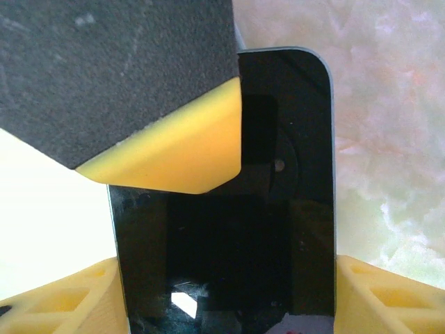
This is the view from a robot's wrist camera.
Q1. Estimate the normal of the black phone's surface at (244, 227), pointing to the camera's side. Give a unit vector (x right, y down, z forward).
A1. [-0.01, 0.11, -0.99]

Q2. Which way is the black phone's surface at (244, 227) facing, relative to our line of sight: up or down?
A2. down

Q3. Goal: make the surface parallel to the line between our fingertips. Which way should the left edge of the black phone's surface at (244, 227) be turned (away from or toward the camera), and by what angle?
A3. turn it away from the camera by 1°

